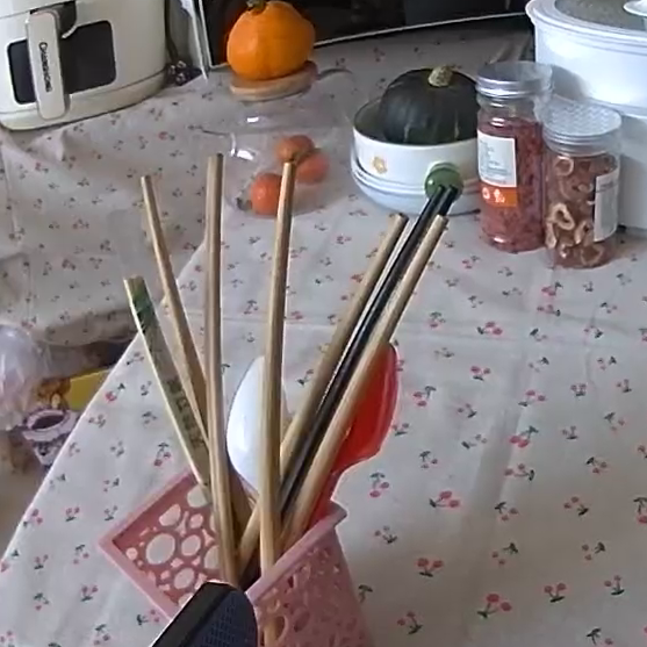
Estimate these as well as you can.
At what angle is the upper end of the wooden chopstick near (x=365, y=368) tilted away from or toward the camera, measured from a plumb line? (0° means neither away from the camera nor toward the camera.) Away by 9°.
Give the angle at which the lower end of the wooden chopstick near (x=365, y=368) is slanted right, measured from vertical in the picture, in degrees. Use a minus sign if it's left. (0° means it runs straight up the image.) -26
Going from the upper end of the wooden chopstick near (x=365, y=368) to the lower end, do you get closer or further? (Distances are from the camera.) Further.
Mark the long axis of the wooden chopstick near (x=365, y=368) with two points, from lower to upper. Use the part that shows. (x=294, y=524) and (x=443, y=215)
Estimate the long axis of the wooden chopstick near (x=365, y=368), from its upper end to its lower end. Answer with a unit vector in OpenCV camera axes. (-0.39, 0.85, 0.35)
